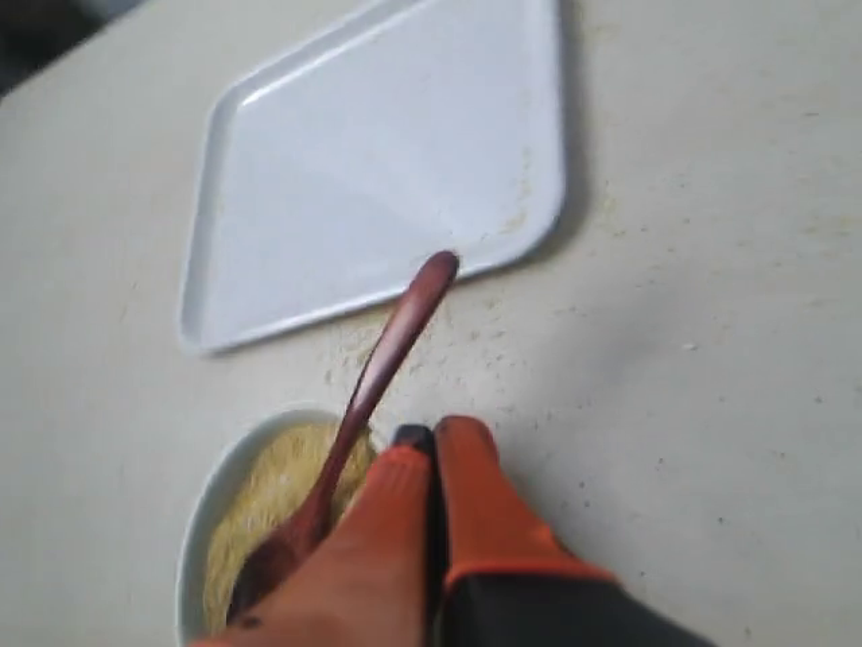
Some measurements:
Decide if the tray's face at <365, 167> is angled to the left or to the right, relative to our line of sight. To the left
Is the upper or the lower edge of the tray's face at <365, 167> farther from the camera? The upper edge
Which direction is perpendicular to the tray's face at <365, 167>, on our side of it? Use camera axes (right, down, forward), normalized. (-0.55, -0.26, -0.79)
